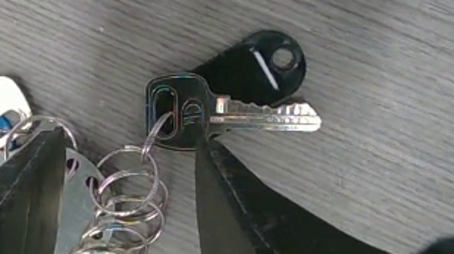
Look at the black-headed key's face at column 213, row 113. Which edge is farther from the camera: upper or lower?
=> lower
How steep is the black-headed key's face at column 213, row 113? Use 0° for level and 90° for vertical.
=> 7 degrees
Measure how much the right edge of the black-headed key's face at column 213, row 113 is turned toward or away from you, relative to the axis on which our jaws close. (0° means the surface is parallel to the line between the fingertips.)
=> 5 degrees toward
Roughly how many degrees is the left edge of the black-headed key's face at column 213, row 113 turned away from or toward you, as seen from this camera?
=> 2 degrees toward
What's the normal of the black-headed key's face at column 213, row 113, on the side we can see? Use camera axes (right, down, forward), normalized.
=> (0.05, 0.34, -0.94)
